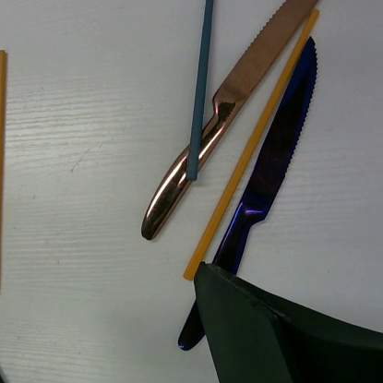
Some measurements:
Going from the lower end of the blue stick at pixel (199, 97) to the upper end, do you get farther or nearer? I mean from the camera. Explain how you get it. Ends: upper (210, 0); lower (190, 181)
Axis, lower to upper (right, down, forward): x=0.10, y=-0.98, z=0.14
Result: farther
